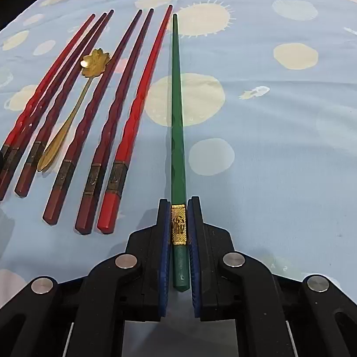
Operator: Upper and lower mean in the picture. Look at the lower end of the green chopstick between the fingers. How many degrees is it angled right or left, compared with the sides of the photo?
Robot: Right by 1 degree
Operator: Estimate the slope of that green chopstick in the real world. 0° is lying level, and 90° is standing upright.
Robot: 3 degrees
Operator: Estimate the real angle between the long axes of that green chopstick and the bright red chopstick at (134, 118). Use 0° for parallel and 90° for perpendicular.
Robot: 9 degrees
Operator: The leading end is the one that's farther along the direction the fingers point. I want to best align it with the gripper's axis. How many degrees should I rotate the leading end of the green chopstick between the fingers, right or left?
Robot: Turn it right by 2 degrees
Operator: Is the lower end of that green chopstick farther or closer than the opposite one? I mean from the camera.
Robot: Closer
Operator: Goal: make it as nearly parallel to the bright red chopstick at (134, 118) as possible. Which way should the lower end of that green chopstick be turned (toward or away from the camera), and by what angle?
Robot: Turn it away from the camera by 5 degrees
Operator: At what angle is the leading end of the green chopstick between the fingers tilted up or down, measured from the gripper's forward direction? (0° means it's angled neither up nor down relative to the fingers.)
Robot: Up by 34 degrees
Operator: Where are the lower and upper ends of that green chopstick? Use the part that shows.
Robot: (180, 291) and (175, 14)
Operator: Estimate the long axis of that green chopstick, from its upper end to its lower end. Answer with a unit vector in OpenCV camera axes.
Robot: (0.02, 0.83, -0.55)
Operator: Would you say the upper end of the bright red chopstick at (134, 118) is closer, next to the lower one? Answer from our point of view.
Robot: No
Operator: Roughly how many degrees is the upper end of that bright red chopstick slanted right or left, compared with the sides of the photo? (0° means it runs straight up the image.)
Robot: Right by 17 degrees
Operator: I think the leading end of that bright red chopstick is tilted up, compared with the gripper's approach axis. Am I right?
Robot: Yes
